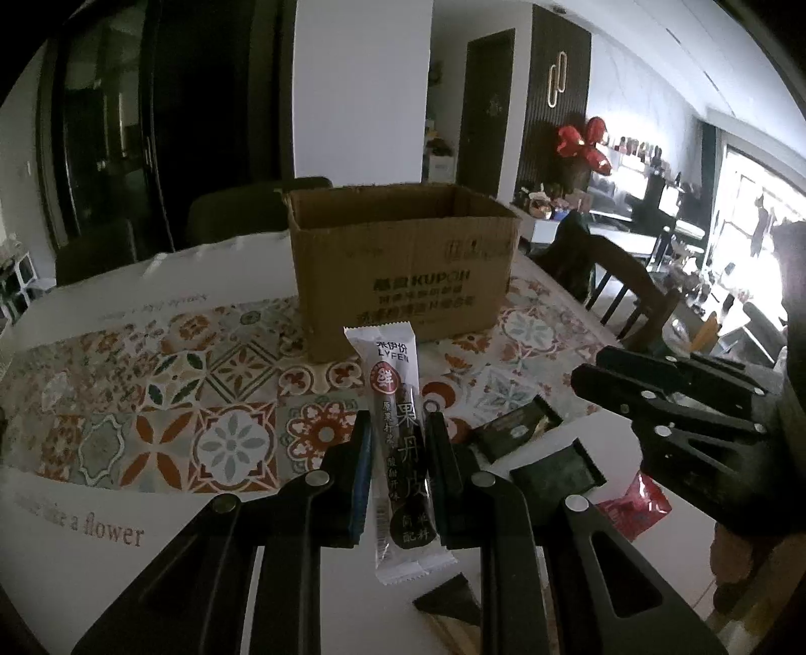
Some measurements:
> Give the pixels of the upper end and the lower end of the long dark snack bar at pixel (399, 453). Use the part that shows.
(389, 324) and (410, 581)
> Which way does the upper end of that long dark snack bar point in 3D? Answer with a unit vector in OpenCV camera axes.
x=-0.08, y=-0.90, z=0.43
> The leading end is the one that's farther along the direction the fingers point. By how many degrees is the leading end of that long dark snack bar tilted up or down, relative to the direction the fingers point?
Up by 52 degrees
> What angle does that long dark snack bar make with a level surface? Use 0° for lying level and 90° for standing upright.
26 degrees
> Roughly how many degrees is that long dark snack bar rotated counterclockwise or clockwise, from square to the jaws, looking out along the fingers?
Counterclockwise by 6 degrees
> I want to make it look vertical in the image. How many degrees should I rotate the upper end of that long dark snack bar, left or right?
Turn it right by 5 degrees
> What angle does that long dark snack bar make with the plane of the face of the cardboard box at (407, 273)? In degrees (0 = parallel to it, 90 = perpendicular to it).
63 degrees
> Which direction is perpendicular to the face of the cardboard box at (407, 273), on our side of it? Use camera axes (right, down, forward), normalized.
x=0.34, y=0.62, z=-0.71
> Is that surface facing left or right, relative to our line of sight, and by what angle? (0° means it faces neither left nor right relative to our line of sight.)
Right by 24 degrees
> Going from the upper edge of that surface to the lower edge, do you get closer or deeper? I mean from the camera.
Deeper
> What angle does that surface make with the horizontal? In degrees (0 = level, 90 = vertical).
88 degrees
